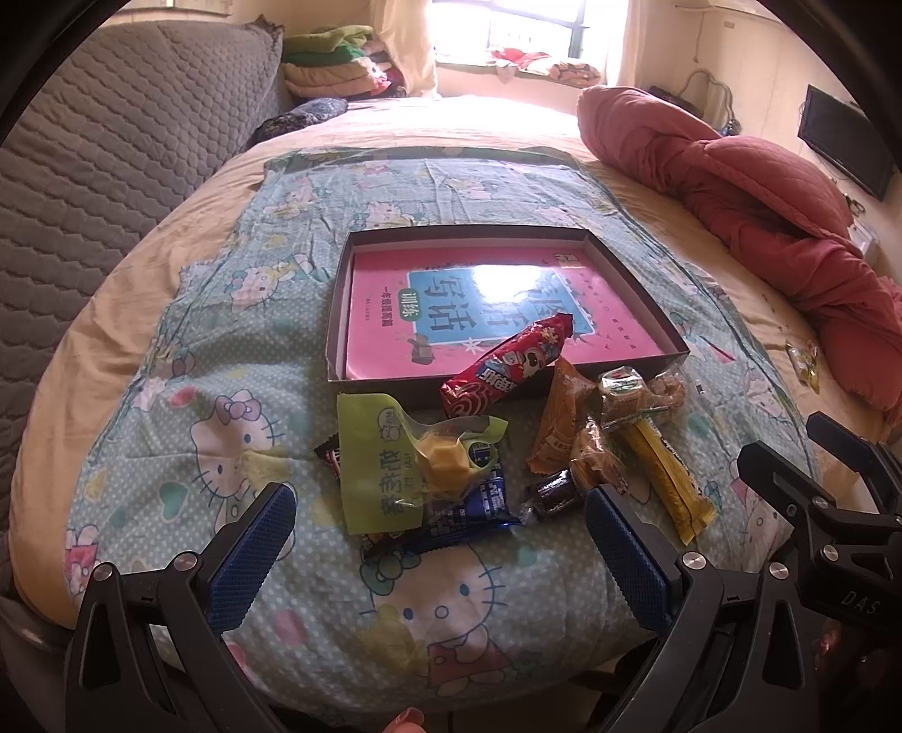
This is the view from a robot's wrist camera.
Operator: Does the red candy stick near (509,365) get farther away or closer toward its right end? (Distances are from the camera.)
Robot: Farther away.
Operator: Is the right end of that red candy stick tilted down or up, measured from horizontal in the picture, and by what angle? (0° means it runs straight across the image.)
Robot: 36° up.
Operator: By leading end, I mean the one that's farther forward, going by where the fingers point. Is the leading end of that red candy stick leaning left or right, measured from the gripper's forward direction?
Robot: Right.
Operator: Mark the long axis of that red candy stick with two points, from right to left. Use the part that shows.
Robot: (573,318) and (444,411)
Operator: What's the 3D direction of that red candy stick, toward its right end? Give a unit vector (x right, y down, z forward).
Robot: x=0.77, y=-0.51, z=0.37
